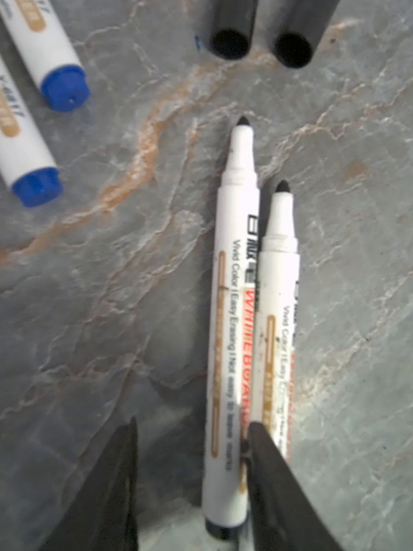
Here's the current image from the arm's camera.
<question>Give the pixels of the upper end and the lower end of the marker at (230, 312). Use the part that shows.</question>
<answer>(241, 117) and (218, 538)</answer>
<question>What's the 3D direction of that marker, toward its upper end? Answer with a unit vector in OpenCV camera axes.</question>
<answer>x=0.06, y=-1.00, z=0.00</answer>
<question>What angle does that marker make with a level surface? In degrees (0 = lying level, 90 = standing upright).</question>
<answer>1°</answer>
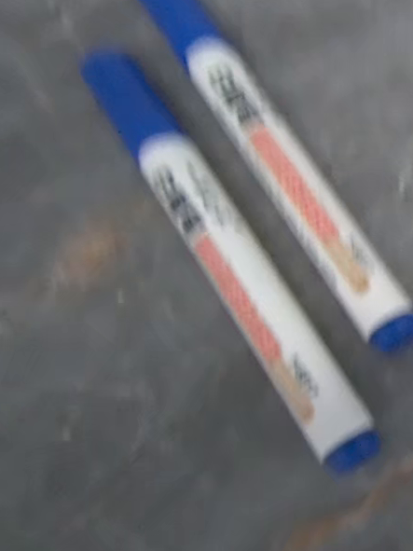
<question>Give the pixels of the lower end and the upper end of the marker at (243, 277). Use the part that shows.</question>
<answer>(363, 463) and (96, 51)</answer>
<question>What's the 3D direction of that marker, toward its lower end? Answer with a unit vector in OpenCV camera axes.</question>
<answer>x=0.41, y=0.77, z=-0.49</answer>
